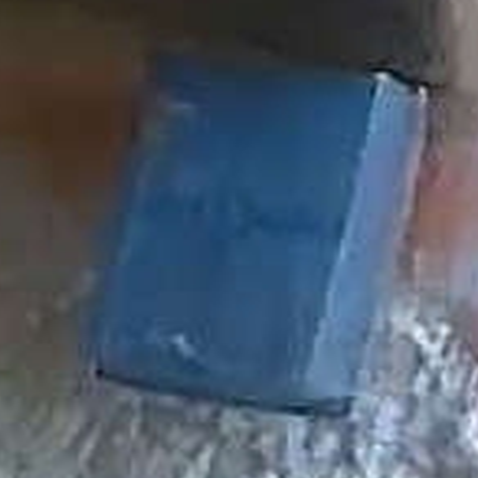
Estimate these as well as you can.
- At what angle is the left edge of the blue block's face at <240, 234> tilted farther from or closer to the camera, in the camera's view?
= 13° farther
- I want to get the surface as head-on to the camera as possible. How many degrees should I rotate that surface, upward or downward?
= turn it 14° down
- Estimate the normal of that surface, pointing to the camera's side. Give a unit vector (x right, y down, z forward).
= [-0.21, -0.24, -0.95]
